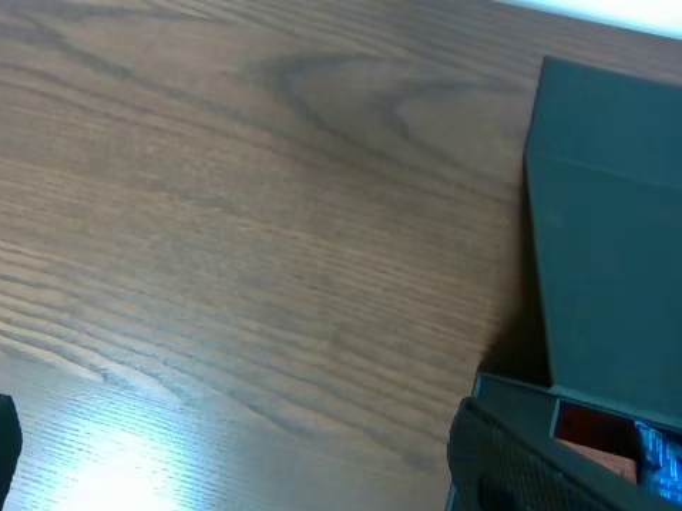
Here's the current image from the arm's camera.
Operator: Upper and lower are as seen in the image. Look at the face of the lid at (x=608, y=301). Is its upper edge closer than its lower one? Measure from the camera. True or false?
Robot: false
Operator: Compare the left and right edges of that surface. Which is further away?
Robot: the right edge
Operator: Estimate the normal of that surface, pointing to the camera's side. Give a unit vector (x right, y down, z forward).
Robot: [0.27, -0.53, -0.80]
